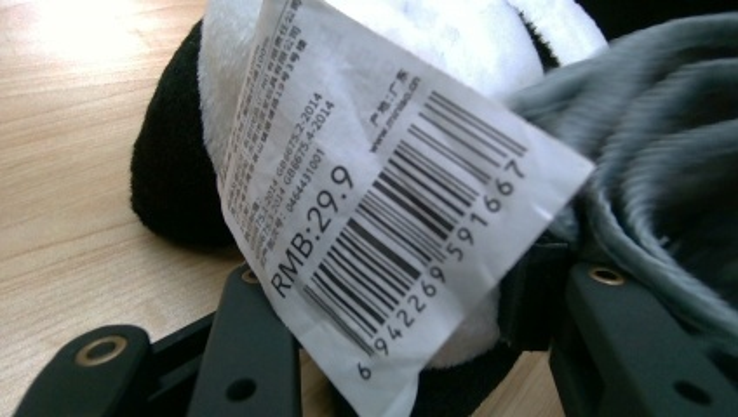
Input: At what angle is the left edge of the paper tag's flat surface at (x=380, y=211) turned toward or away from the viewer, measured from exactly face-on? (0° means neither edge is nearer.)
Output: 22 degrees away.
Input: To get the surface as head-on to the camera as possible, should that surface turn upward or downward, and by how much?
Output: Turn it 7 degrees up.
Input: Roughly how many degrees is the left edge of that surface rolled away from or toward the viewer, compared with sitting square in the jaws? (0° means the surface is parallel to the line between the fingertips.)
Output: 23 degrees away.
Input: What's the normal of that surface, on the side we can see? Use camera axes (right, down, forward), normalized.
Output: (-0.40, 0.11, -0.91)
